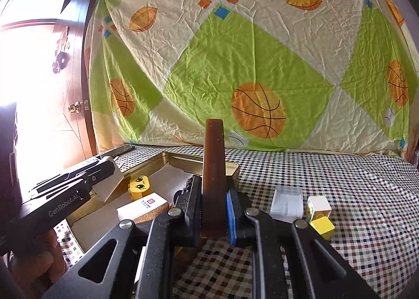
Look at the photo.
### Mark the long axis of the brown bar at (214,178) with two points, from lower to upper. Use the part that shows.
(211,238) and (216,118)

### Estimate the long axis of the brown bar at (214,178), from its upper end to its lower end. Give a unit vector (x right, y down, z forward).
x=-0.05, y=0.84, z=-0.54

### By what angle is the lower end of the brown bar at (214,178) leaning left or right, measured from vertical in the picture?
2° left.

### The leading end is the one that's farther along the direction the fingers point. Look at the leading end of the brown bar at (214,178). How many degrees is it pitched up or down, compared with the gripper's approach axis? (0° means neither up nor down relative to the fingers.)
38° up.

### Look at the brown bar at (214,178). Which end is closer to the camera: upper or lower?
The lower end.

